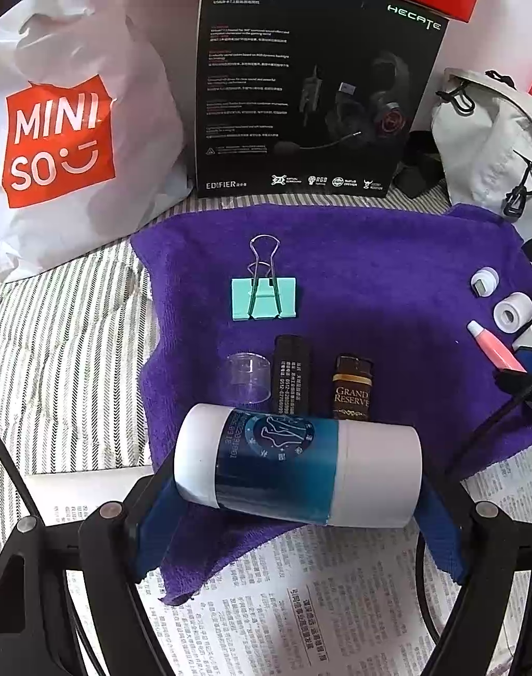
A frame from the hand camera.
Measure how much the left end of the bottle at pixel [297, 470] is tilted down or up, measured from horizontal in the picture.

9 degrees up.

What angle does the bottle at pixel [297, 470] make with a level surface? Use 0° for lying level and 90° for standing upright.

5 degrees.

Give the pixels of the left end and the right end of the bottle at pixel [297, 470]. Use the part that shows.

[176, 445] and [420, 483]

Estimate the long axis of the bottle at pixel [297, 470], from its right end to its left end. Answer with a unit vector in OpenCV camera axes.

(-0.98, -0.14, 0.17)

